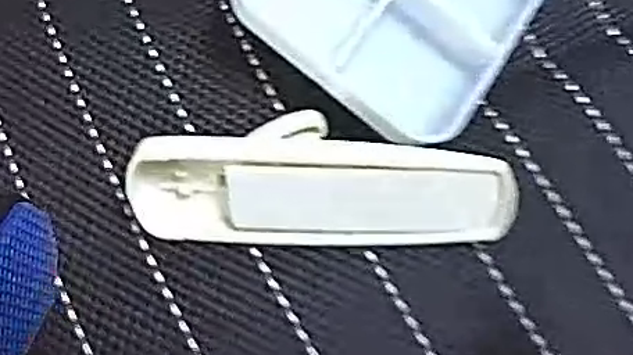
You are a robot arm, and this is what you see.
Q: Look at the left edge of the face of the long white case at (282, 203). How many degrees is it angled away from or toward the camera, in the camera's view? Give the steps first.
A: Normal (right, down, forward): x=-0.04, y=0.63, z=-0.77
Result: 6° away from the camera
